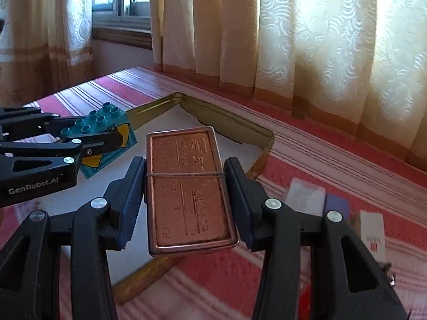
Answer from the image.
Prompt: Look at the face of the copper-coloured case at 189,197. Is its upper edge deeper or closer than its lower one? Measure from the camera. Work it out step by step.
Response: Normal (right, down, forward): x=0.03, y=-0.56, z=-0.83
Result: Deeper

